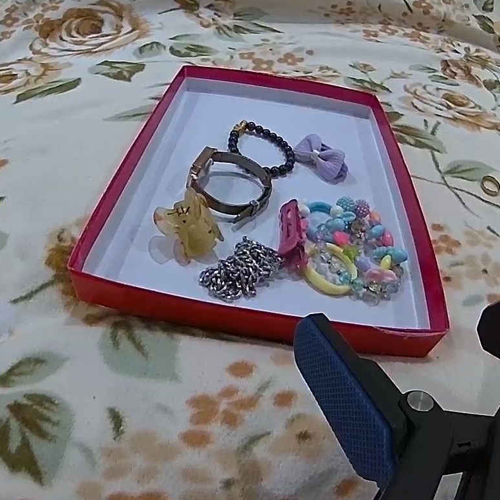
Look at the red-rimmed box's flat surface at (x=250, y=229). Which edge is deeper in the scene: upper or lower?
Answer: upper
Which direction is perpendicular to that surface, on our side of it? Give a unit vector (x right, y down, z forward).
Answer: (0.13, -0.67, -0.73)
